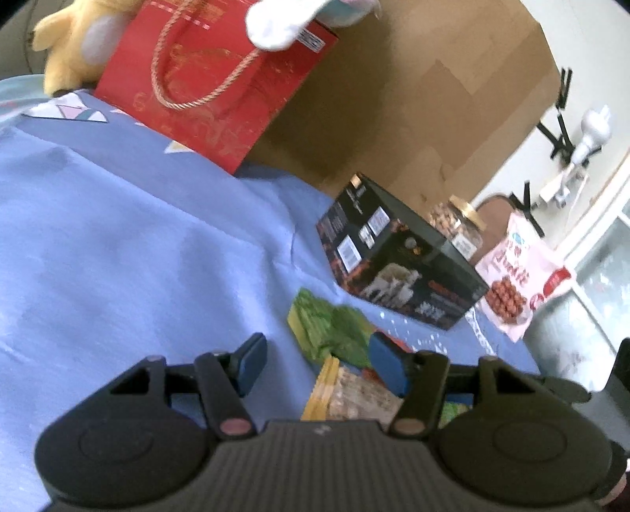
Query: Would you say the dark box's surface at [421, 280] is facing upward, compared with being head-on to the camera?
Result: Nope
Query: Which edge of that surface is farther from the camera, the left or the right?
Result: Right
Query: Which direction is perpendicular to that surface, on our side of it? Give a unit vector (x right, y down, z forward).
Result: x=0.22, y=0.57, z=-0.79
